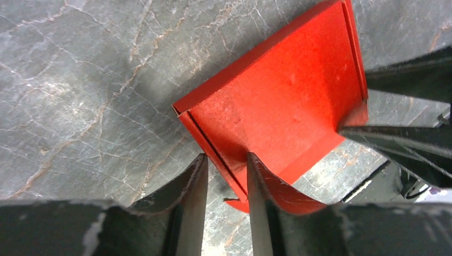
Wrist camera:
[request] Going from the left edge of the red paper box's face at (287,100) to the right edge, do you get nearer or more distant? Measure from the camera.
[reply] More distant
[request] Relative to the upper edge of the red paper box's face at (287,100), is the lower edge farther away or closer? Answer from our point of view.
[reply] Farther away
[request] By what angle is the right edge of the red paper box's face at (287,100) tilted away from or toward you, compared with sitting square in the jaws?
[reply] 24° away from me
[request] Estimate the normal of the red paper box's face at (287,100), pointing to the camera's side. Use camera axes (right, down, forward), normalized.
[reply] x=0.40, y=0.32, z=-0.86
